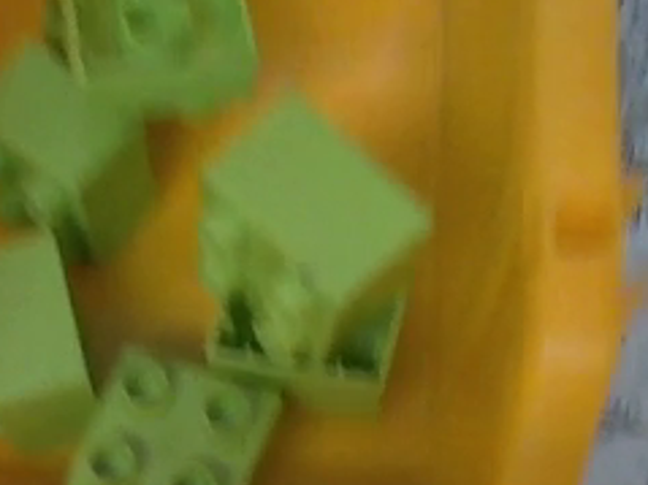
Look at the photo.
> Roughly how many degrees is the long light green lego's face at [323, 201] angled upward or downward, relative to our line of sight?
29 degrees up
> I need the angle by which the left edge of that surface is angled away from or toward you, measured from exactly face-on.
5 degrees toward
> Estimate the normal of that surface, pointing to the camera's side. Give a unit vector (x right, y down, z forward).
(0.08, -0.45, -0.89)
